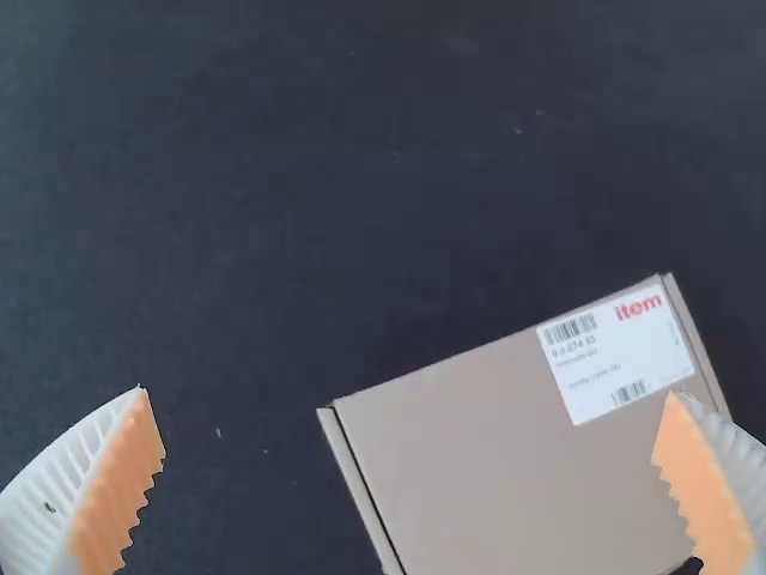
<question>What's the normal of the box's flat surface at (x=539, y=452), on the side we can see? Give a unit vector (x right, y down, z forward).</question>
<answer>(0.05, -0.30, -0.95)</answer>
